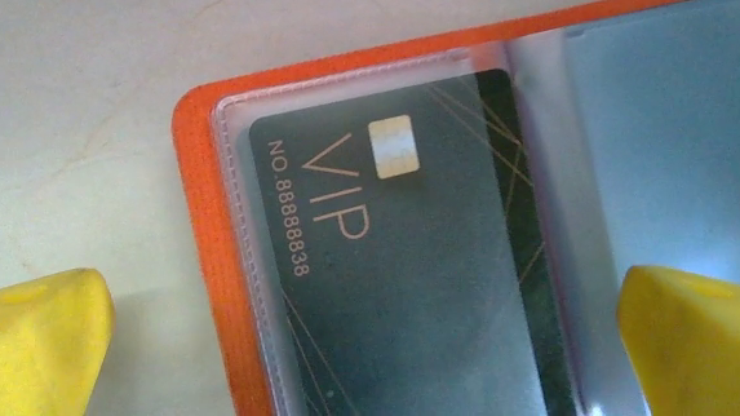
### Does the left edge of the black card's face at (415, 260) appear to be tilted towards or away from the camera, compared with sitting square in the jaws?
Towards the camera.

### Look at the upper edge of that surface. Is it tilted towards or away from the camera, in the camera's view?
Towards the camera.

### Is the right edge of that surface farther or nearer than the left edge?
Farther.

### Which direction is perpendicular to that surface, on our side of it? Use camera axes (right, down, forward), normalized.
(0.16, 0.15, -0.98)

